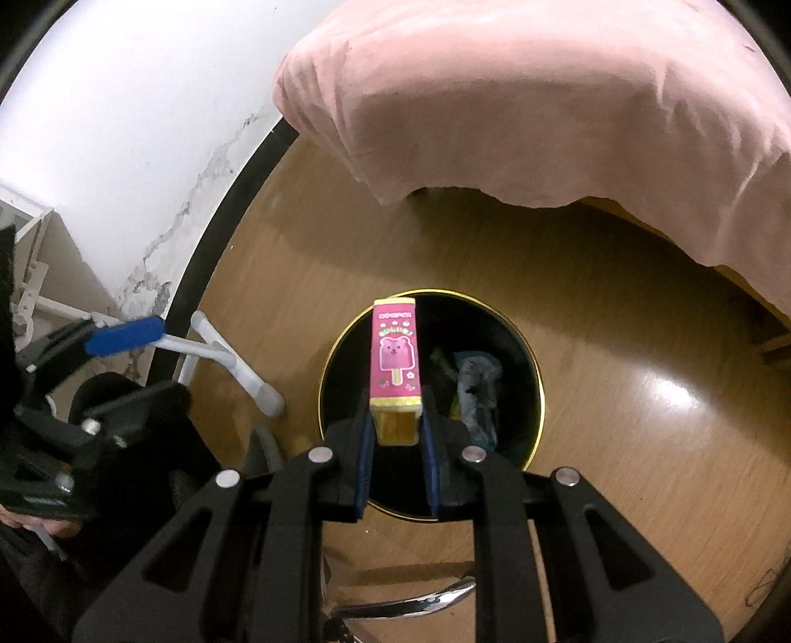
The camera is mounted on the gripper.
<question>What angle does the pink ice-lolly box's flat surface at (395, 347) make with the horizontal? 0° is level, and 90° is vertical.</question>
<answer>26 degrees</answer>
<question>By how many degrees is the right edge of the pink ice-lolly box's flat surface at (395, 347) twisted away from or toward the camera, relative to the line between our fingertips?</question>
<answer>4 degrees toward</answer>
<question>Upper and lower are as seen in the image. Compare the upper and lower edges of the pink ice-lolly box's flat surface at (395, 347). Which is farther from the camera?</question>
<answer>upper</answer>
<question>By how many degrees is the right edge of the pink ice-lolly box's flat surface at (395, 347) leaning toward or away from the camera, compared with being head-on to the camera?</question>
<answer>5 degrees toward</answer>
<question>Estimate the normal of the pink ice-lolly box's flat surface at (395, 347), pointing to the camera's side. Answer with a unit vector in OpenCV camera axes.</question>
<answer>x=-0.07, y=-0.58, z=-0.81</answer>
